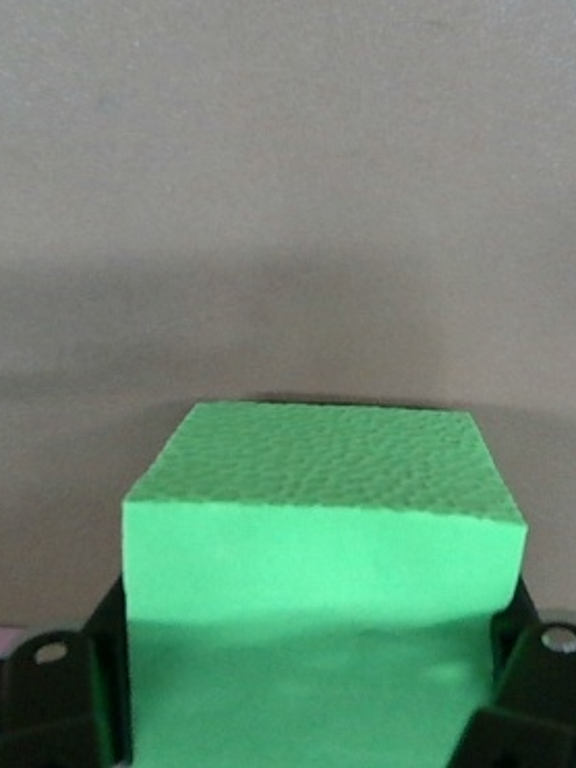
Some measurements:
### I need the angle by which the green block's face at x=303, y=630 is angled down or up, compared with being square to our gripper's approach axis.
Down by 2°.

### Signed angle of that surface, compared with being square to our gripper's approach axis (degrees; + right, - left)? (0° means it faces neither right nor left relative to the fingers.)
1

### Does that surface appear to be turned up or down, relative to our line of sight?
Down.

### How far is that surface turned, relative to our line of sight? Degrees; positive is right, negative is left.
-4

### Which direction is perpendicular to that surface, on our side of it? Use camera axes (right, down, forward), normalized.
x=-0.08, y=0.29, z=-0.96

